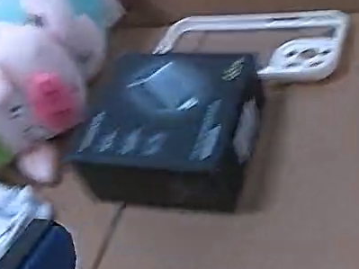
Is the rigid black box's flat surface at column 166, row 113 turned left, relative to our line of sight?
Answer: yes
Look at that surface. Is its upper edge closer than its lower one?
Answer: no
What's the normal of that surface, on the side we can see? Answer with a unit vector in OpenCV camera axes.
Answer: (-0.27, -0.66, -0.70)
